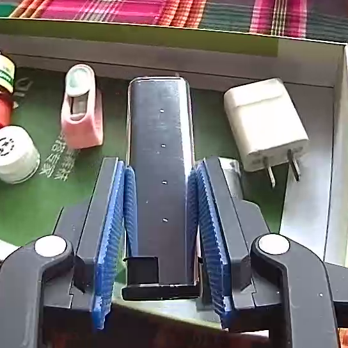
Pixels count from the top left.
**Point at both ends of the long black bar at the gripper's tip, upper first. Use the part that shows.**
(162, 76) and (164, 301)

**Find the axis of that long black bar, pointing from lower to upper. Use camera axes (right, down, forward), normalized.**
(-0.03, -0.92, 0.40)

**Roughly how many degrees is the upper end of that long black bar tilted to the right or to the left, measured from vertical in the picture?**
1 deg left.

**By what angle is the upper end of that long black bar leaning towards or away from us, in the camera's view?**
23 deg away.

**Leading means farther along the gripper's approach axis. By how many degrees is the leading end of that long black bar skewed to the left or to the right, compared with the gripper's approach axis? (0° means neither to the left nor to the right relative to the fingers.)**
0 deg.

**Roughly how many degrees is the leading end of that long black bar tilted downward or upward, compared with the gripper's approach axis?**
37 deg up.

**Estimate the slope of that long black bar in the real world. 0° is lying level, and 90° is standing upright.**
6 deg.

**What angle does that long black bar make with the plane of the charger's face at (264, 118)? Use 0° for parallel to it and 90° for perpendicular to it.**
3 deg.

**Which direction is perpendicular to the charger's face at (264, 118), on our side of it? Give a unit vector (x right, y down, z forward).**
(-0.12, -0.44, -0.89)

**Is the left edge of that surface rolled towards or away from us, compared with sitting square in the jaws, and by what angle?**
9 deg away.

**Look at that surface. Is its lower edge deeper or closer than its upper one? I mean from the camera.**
Closer.

